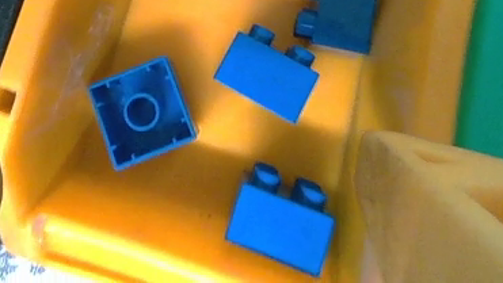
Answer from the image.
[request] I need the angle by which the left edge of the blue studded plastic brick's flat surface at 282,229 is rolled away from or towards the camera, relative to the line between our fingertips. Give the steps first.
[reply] Normal (right, down, forward): x=-0.01, y=0.06, z=-1.00
Line between the fingertips: x=0.99, y=-0.04, z=0.14
Result: Away by 8°
